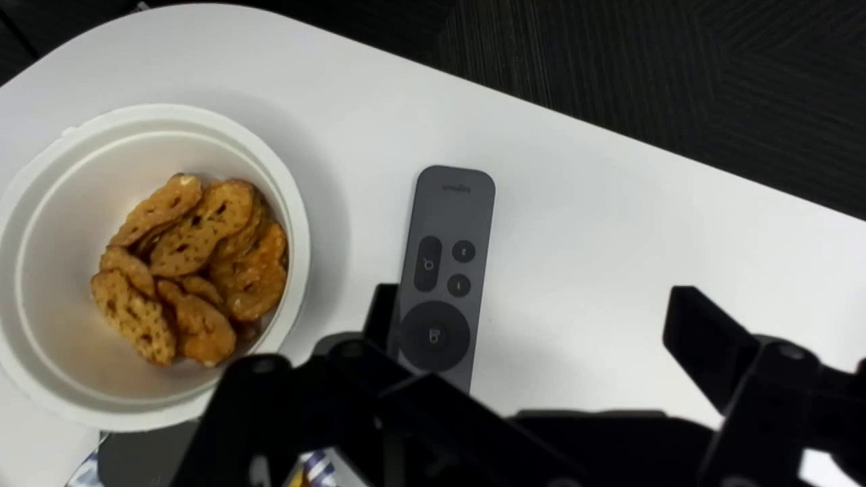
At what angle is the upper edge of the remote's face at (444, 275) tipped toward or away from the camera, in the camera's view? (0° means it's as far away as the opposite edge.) 6° away from the camera
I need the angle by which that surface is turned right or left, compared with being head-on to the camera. 1° right
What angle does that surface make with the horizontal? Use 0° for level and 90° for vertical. 1°
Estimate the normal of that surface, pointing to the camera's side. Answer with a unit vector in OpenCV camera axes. [0.00, -0.17, -0.98]
